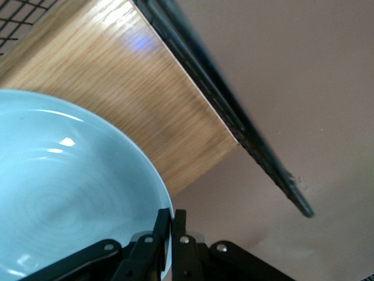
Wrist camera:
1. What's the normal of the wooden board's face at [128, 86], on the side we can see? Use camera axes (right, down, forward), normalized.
[0.14, 0.40, -0.90]
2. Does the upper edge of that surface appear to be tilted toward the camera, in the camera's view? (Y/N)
Y
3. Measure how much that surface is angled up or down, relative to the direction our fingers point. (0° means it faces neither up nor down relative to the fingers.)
Down by 18°.
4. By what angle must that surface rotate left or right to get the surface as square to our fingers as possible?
Turn it left by 8°.
